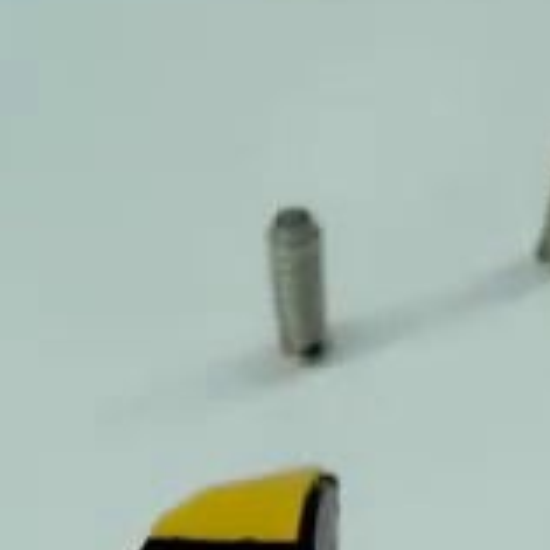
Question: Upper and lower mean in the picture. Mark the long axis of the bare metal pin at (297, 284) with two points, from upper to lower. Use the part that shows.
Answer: (292, 208) and (305, 359)

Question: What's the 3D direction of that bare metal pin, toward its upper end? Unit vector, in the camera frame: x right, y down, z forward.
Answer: (-0.06, -0.68, -0.73)

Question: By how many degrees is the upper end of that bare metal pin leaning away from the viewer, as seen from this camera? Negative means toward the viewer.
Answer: -49

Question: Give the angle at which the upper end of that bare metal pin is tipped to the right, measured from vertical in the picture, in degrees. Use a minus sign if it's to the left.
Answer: -5

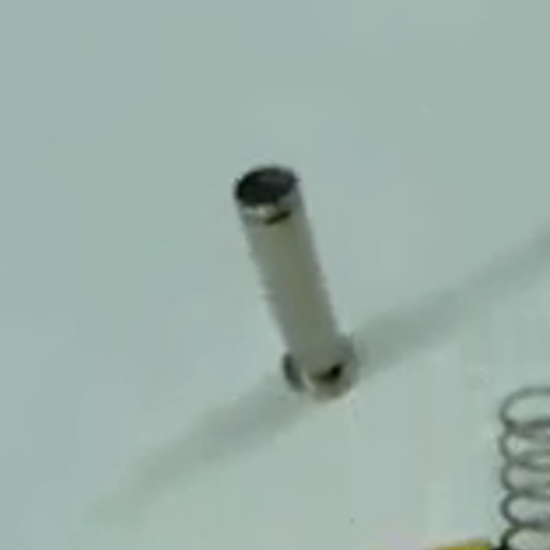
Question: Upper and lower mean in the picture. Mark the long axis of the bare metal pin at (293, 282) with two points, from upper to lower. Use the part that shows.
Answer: (260, 167) and (331, 396)

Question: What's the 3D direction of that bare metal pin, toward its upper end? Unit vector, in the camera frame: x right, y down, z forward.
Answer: (-0.20, -0.60, -0.77)

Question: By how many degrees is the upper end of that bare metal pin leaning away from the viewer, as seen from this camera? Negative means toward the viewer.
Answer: -53

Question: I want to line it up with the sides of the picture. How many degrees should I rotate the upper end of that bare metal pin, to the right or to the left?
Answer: turn it 17 deg right

